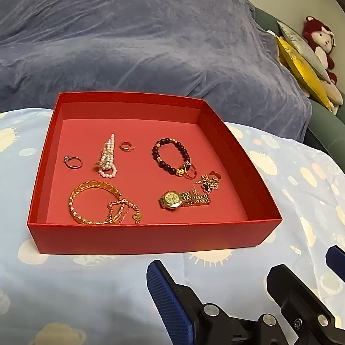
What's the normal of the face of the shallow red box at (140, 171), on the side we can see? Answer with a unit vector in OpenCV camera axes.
x=0.25, y=-0.72, z=-0.64
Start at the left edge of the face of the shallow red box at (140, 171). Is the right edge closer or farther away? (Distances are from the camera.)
farther away
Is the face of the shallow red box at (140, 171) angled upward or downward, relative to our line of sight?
up
